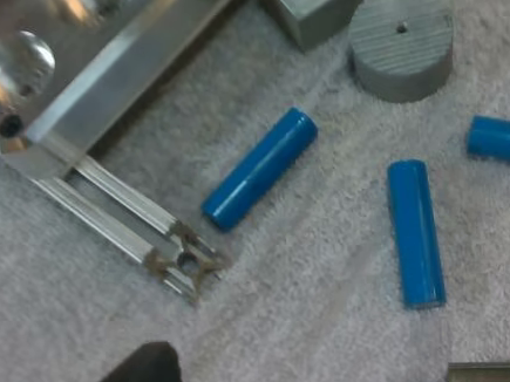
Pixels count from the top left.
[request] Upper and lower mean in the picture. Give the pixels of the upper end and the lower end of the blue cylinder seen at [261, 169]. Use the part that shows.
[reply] [309, 117] and [212, 222]
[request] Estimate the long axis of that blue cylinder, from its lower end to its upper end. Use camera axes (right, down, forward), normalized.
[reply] (0.67, -0.73, 0.15)
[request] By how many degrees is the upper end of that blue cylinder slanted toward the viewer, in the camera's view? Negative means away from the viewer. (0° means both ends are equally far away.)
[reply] -10
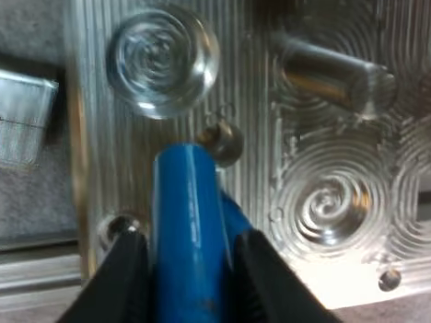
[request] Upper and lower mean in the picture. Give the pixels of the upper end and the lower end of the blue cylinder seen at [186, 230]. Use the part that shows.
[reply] [185, 145] and [188, 322]
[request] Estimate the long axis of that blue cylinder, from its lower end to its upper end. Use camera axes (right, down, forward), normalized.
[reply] (-0.05, -0.53, 0.84)
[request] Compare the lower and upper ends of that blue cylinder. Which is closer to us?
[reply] Lower
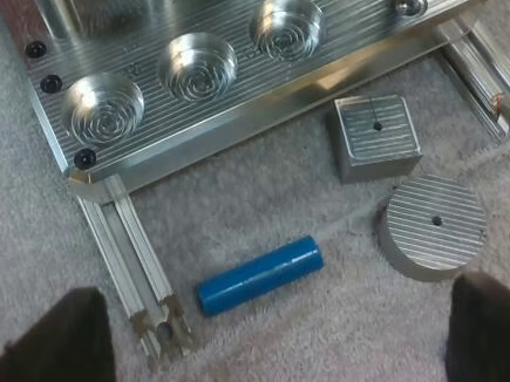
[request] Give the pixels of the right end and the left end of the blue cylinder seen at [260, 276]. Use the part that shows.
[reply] [319, 250] and [200, 303]
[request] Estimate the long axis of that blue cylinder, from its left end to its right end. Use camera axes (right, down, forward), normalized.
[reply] (0.91, -0.38, 0.16)
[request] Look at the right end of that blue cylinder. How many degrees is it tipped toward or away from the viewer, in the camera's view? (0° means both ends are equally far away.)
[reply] Away by 7 degrees
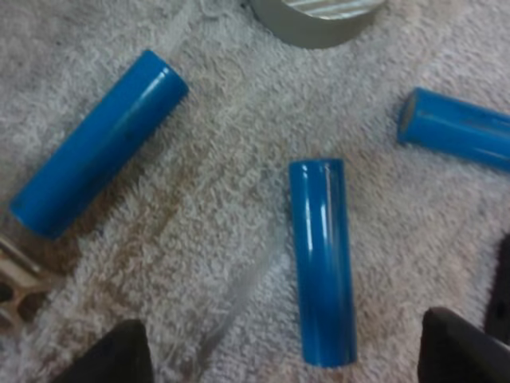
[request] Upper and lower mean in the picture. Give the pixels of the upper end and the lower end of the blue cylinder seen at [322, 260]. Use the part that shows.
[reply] [313, 159] and [332, 367]
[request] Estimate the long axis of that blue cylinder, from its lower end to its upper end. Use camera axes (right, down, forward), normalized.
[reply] (-0.09, -1.00, 0.00)
